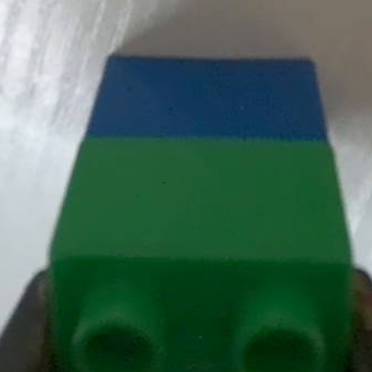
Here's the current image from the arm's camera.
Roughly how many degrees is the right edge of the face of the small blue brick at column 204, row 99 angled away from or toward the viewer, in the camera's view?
3° away
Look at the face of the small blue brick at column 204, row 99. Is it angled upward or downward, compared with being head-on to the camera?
up
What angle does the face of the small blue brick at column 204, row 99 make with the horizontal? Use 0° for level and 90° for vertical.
89°
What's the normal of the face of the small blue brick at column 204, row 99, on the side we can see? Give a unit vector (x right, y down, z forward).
(0.02, -0.79, -0.61)
